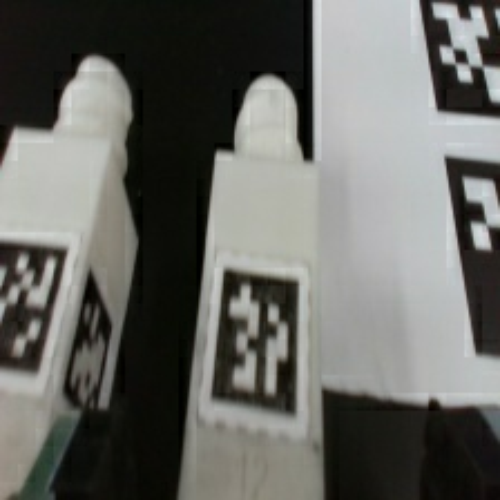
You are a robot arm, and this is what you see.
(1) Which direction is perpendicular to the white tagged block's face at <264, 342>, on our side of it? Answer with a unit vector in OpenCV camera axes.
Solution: (-0.01, -0.55, -0.83)
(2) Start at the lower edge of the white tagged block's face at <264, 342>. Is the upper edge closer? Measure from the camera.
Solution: no
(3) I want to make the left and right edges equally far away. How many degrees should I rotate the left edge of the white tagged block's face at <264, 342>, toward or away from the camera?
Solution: turn it 2 deg away from the camera
